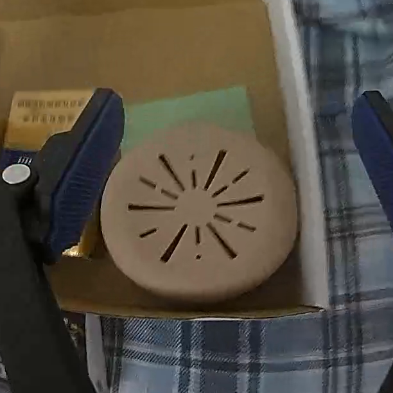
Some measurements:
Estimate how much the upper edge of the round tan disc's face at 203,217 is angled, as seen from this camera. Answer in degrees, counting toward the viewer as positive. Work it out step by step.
Normal (right, down, forward): [-0.14, -0.27, -0.95]
Result: -13
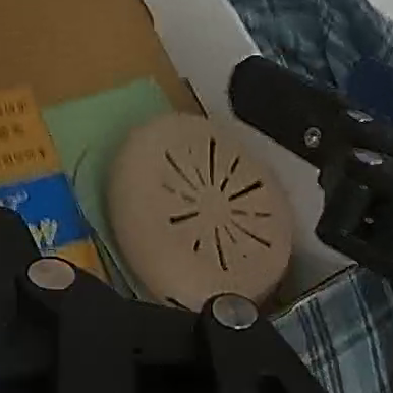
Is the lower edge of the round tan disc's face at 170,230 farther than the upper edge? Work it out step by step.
Normal (right, down, forward): [0.59, -0.47, -0.65]
Result: no
